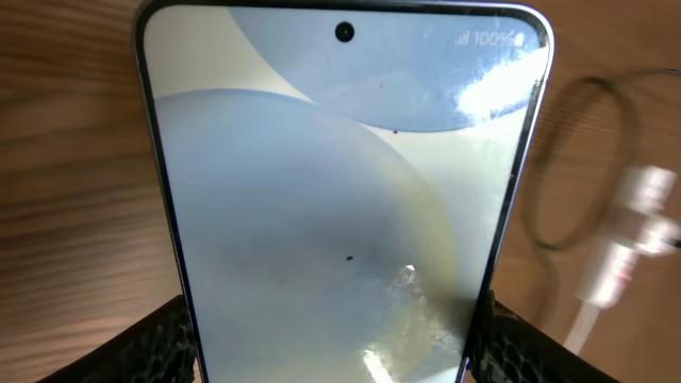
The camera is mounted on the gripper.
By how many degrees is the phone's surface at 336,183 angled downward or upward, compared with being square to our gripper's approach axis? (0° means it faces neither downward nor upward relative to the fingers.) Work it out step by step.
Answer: Normal (right, down, forward): (0.01, 0.38, -0.92)
Fingers: (0.01, -0.44, 0.90)
Result: Up by 3 degrees.
